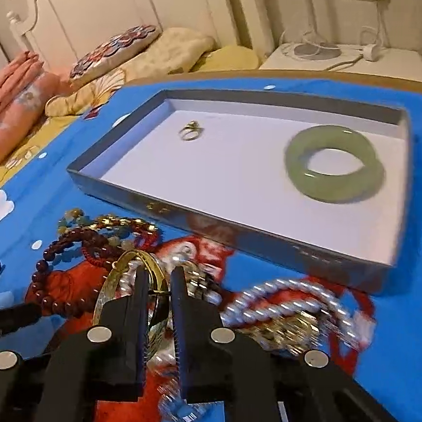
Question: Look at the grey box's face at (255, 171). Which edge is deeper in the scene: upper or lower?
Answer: Upper.

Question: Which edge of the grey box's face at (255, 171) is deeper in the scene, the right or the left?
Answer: Left.

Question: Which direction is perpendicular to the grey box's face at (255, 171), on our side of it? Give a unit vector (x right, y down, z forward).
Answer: [-0.23, -0.67, -0.70]

